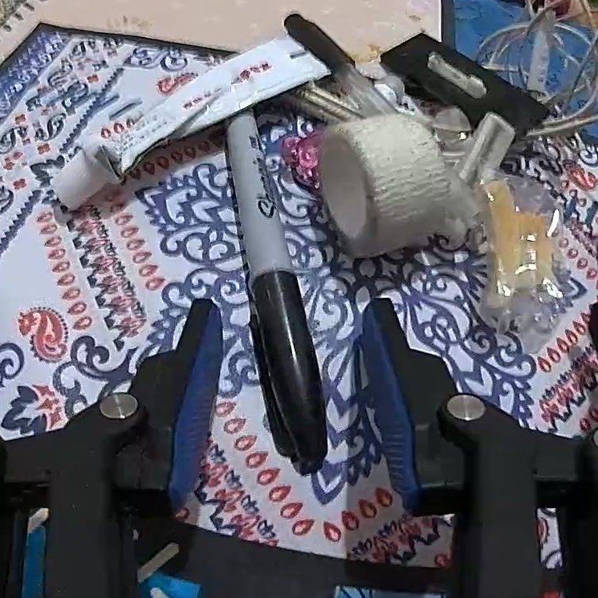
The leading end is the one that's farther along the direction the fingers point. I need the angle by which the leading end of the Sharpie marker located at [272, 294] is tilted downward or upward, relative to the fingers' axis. 39 deg up
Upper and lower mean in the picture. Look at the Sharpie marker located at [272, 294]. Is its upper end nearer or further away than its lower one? further away
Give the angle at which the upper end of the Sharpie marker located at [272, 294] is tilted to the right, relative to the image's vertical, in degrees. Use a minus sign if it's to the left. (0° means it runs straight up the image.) -11
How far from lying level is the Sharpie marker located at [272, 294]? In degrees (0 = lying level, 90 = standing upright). 2 deg
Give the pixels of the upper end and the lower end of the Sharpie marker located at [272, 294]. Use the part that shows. [239, 112] and [309, 474]
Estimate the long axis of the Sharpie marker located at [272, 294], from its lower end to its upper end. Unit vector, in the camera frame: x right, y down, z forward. (-0.20, -0.91, 0.38)
